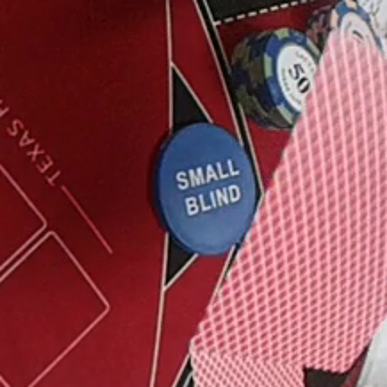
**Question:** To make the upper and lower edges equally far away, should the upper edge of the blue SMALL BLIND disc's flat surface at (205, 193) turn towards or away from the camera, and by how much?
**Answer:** turn it towards the camera by 4 degrees

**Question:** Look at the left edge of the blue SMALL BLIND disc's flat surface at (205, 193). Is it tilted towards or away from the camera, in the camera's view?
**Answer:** towards

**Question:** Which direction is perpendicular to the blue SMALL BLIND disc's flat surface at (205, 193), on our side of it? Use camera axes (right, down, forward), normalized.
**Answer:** [0.62, -0.05, -0.79]

